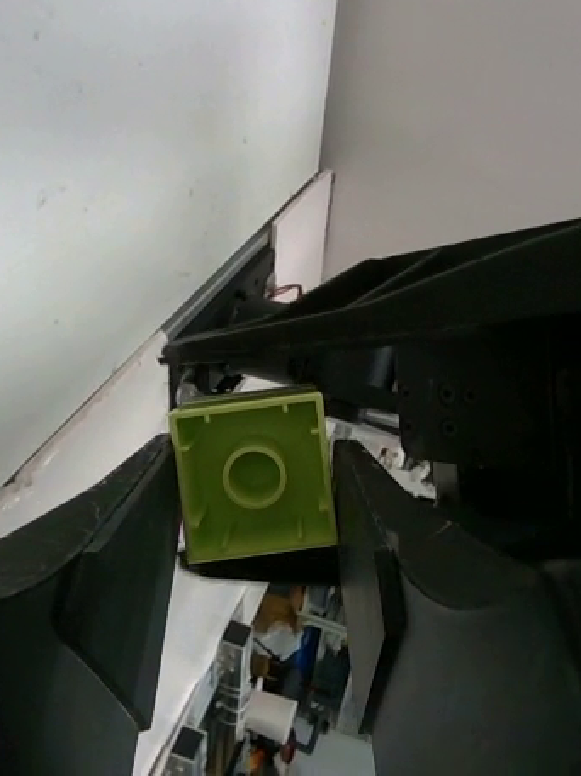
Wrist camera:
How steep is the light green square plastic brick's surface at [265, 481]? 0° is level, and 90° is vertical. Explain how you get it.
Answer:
Normal (right, down, forward): [0.00, 0.02, -1.00]
Up: [0.95, 0.25, -0.21]
Result: 78 deg.
